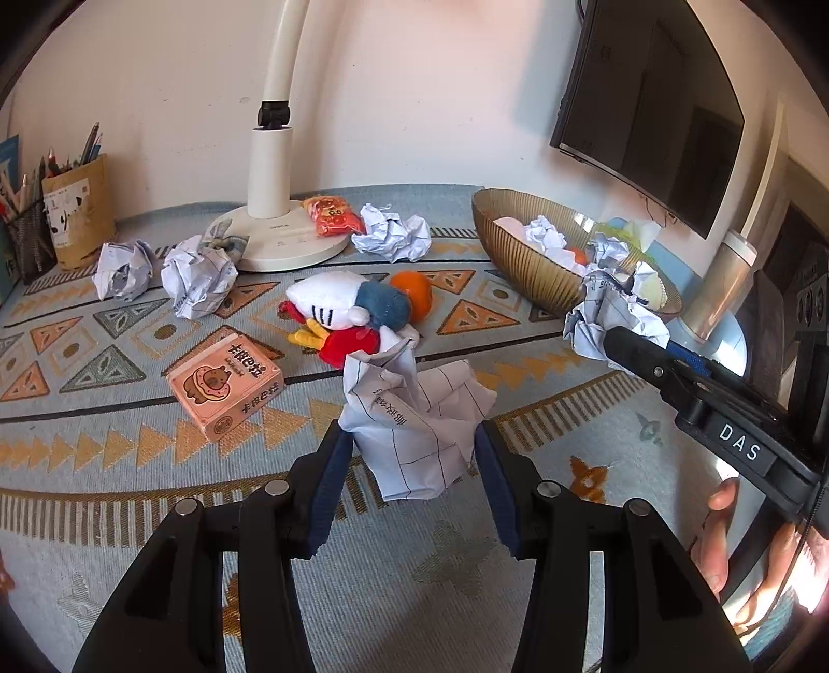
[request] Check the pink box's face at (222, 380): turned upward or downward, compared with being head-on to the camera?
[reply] up
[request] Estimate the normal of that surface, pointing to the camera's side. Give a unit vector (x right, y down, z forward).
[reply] [0.22, -0.73, -0.65]
